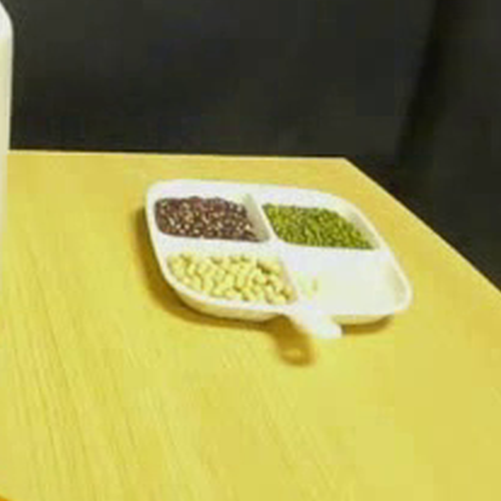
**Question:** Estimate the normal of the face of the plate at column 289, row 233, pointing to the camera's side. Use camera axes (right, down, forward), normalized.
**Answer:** [0.25, -0.84, -0.48]

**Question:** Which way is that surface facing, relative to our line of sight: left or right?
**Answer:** right

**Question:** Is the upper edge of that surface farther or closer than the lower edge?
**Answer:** farther

